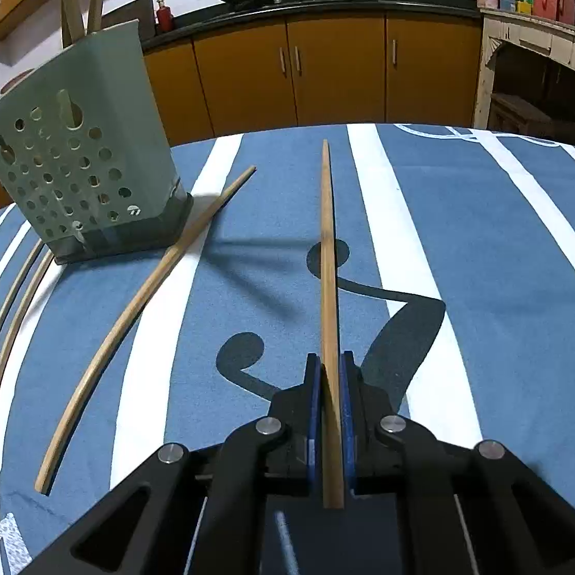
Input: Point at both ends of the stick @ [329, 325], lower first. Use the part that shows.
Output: [333, 508] and [326, 140]
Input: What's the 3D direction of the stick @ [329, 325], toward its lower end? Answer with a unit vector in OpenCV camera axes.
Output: x=-0.07, y=0.73, z=-0.67
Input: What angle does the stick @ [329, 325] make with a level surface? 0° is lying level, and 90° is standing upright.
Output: 4 degrees
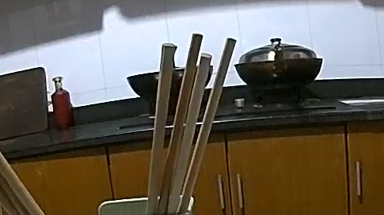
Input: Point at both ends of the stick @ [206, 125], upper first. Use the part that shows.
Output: [231, 38] and [182, 213]
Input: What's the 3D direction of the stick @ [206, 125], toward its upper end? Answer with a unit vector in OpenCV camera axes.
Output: x=0.26, y=-0.96, z=-0.07
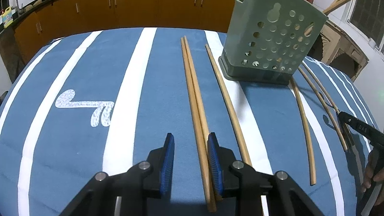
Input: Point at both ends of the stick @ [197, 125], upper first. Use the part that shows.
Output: [181, 38] and [212, 212]
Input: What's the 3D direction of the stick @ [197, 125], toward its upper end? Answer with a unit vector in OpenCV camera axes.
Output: x=-0.13, y=-0.79, z=0.60
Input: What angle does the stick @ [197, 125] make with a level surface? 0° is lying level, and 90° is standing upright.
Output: 0 degrees
